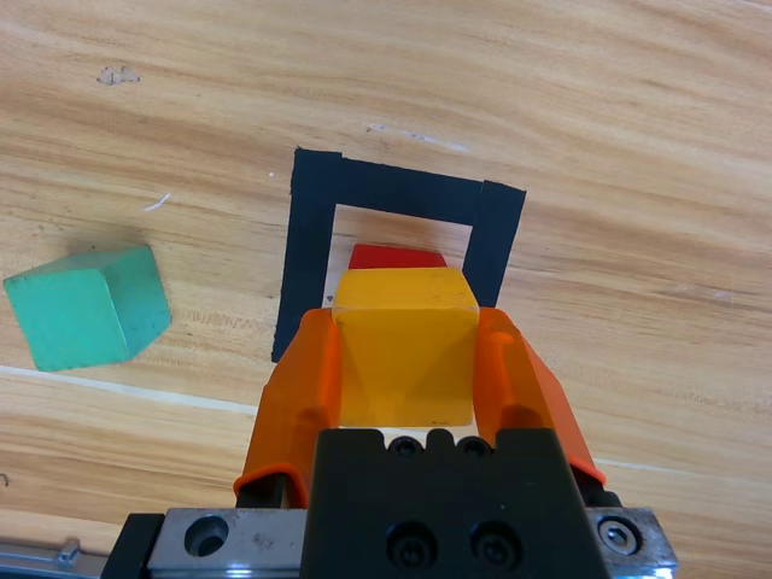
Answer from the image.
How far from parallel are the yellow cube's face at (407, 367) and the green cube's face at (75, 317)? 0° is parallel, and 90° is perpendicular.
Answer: 7 degrees
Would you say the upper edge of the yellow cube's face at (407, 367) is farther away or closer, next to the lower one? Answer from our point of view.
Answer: Closer
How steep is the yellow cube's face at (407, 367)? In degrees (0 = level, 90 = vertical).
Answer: 6 degrees
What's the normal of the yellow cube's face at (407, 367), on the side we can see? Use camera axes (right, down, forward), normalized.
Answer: [-0.02, 0.39, -0.92]
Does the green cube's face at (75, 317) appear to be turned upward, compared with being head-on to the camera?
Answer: No
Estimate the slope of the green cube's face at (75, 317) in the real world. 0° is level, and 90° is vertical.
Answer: 1 degree
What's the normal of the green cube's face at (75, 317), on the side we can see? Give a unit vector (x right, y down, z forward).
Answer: [0.01, 0.29, -0.96]
